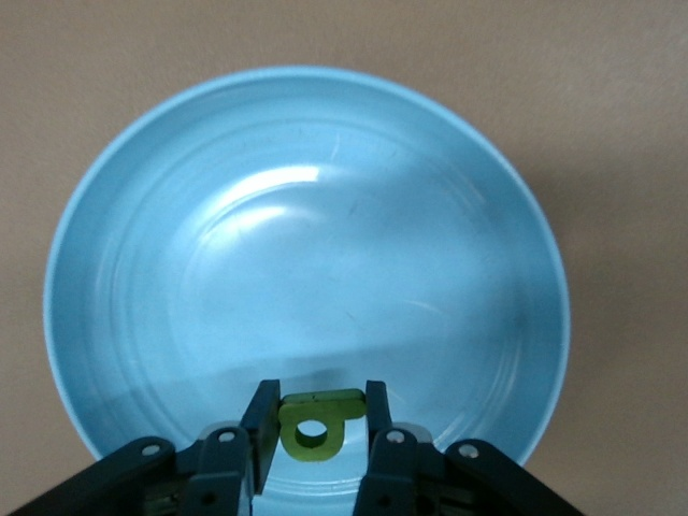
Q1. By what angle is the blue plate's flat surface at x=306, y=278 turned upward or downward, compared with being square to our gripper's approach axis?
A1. 7° downward.

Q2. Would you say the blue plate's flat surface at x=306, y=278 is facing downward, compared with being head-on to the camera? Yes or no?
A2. Yes.

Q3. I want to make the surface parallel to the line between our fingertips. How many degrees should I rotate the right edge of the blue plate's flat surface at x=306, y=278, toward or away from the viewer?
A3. Turn it 2° away from the viewer.

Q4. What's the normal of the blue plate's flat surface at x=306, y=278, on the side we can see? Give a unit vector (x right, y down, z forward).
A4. [-0.04, 0.20, -0.98]

